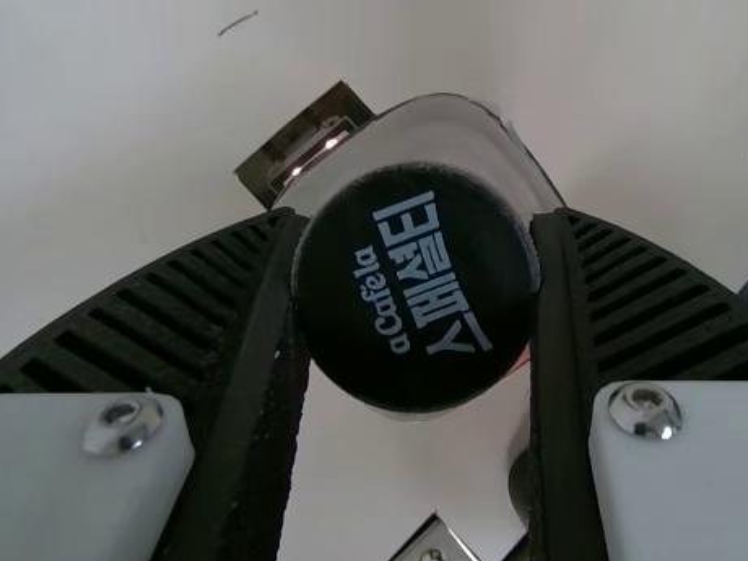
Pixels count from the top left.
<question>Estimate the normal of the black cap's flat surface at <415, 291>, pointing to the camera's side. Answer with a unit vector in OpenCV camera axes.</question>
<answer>[-0.12, 0.32, -0.94]</answer>
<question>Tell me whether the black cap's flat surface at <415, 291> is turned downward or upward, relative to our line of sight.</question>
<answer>down</answer>
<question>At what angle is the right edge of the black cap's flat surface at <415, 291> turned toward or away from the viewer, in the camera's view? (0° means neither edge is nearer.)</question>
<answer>toward by 3 degrees</answer>
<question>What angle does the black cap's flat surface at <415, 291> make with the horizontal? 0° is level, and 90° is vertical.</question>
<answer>18 degrees</answer>
